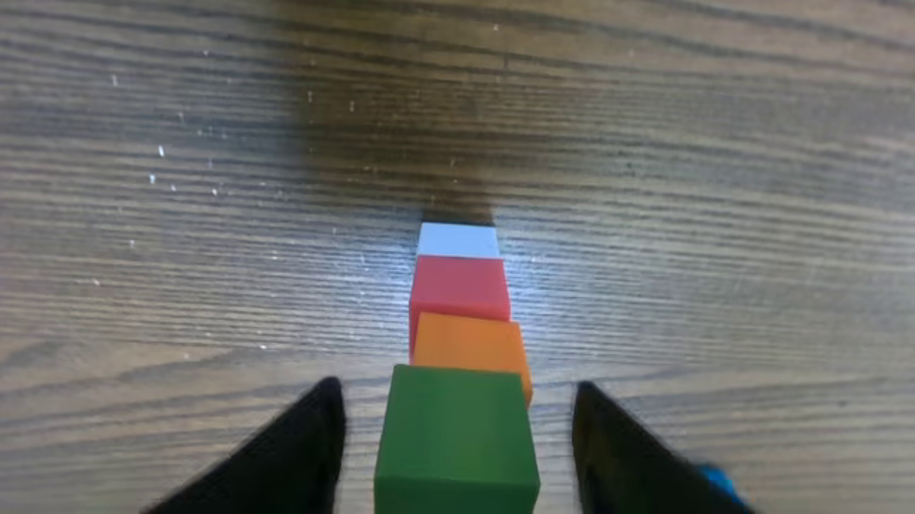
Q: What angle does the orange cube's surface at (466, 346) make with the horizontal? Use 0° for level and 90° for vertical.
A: 87 deg
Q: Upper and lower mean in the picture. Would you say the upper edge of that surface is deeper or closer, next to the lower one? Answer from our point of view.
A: deeper
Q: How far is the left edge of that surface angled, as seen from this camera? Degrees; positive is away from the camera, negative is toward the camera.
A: -4
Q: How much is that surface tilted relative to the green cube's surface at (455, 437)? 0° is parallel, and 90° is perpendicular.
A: 4 deg
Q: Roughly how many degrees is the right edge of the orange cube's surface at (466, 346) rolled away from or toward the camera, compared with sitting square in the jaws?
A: away by 1 deg
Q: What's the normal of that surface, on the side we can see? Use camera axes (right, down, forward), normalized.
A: x=0.03, y=-0.88, z=-0.48
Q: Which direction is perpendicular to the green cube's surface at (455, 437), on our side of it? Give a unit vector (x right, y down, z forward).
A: x=0.05, y=-0.84, z=-0.53
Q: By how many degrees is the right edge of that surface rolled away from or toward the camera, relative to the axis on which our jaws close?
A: away by 2 deg
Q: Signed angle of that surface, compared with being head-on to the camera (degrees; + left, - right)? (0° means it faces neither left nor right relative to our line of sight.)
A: -3
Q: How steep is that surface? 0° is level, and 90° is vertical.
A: 83 deg
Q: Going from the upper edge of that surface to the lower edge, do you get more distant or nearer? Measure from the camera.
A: nearer
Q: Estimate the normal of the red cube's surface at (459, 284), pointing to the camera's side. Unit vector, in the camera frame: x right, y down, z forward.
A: x=0.04, y=-0.88, z=-0.47
